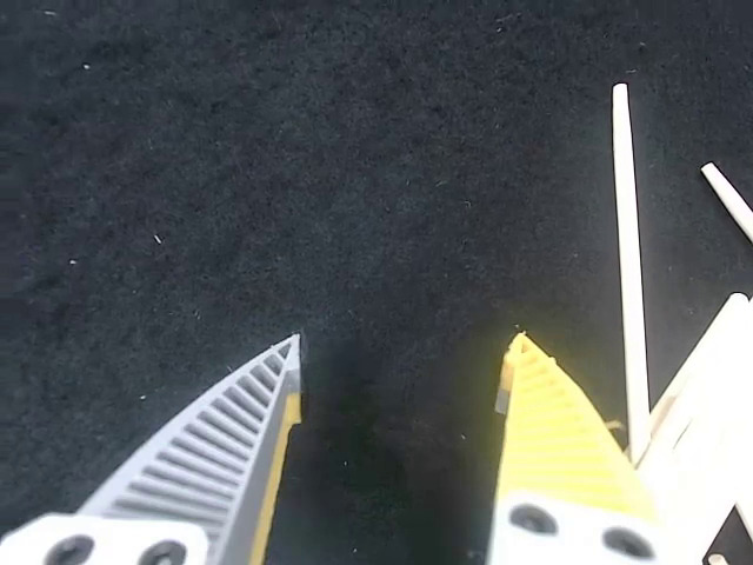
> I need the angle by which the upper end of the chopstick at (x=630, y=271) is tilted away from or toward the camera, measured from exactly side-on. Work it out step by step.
Ends: upper (x=619, y=83); lower (x=642, y=462)
Axis, lower to upper (right, down, forward): [0.05, -0.98, 0.21]
Result: Away from the camera by 14 degrees
